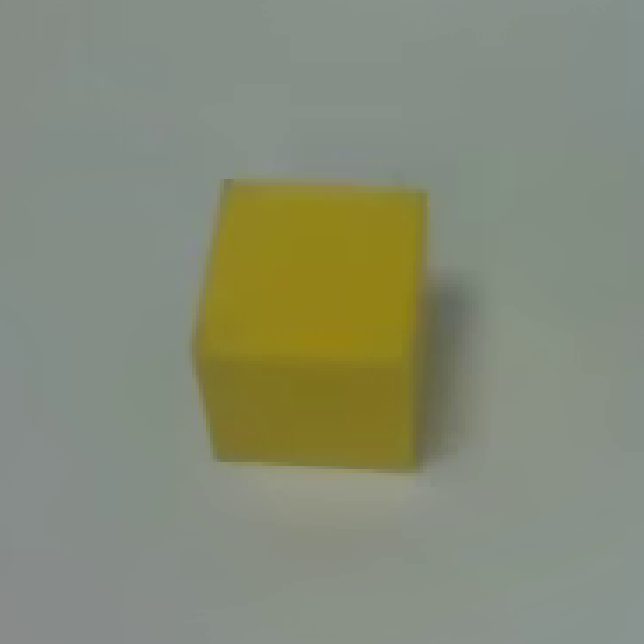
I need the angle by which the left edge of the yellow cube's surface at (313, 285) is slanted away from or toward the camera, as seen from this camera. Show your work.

Normal (right, down, forward): [-0.04, -0.52, -0.85]
Result: 3° away from the camera

